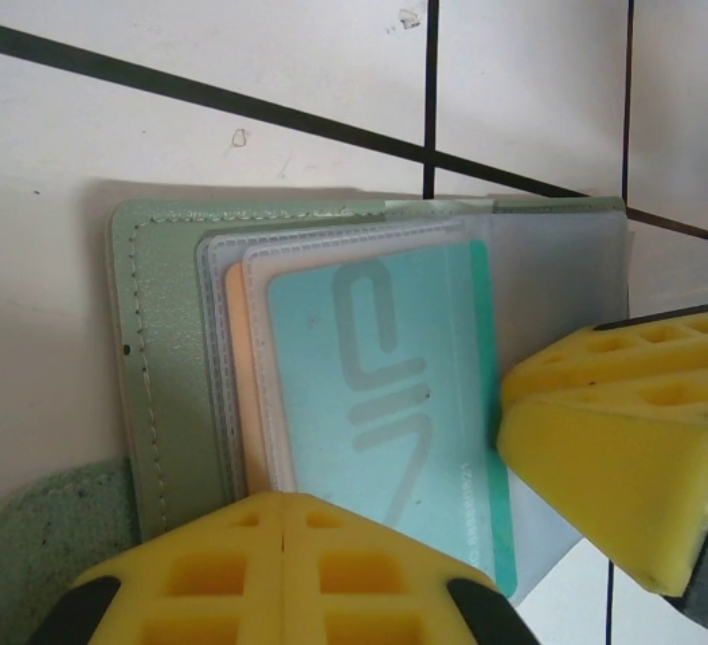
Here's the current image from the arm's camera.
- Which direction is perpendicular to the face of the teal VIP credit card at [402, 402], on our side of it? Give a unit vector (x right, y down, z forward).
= [0.67, 0.00, -0.74]
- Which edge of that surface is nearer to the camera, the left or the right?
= Left
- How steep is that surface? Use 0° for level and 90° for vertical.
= 1 degree
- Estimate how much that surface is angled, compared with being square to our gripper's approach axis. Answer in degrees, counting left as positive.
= -37
